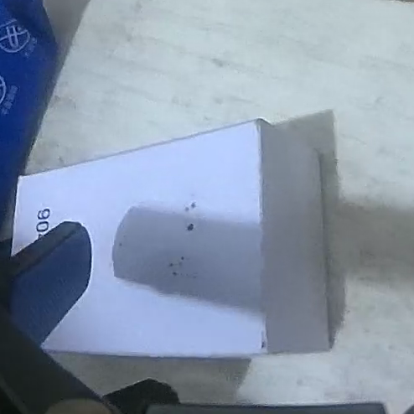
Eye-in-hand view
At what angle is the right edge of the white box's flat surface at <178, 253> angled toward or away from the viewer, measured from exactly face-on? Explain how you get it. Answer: Normal (right, down, forward): x=-0.58, y=-0.18, z=-0.80
Result: 38° toward.
